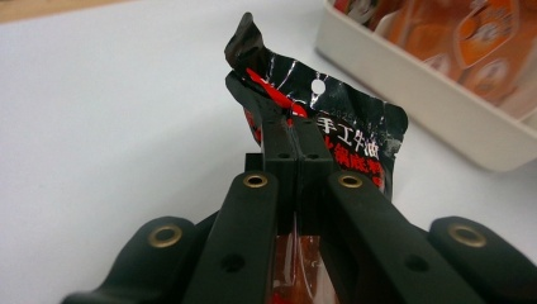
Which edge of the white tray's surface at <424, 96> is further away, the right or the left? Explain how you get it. Normal (right, down, forward): x=-0.71, y=0.56, z=-0.42
Result: the left edge
